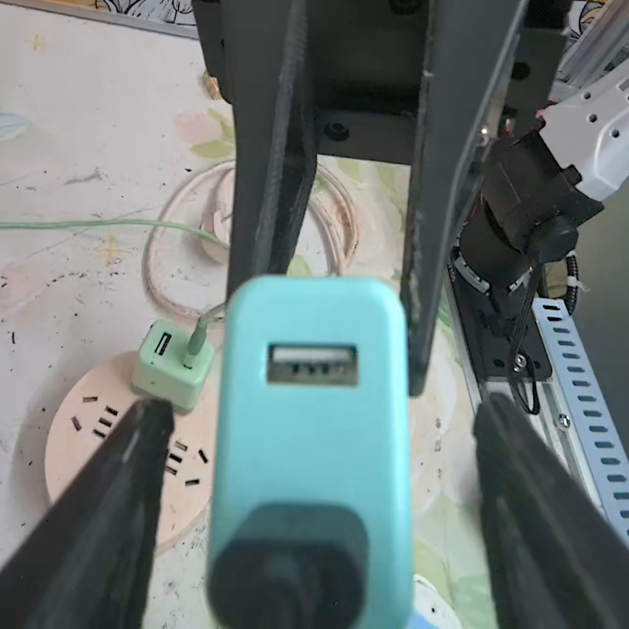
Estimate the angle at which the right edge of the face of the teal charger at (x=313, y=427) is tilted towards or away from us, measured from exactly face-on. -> 0°
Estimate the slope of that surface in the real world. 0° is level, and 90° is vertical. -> 26°
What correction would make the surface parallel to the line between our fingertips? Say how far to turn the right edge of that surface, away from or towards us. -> turn it towards us by 1°
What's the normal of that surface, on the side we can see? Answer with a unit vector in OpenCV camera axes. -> (0.01, -0.11, -0.99)
